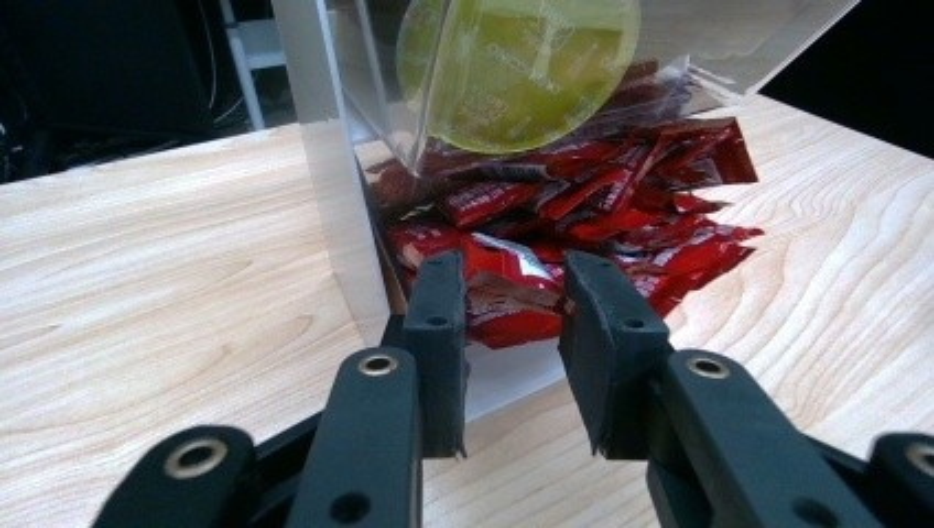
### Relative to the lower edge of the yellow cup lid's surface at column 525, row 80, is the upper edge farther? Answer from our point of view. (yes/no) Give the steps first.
Normal (right, down, forward): [0.28, 0.83, -0.48]
Result: no

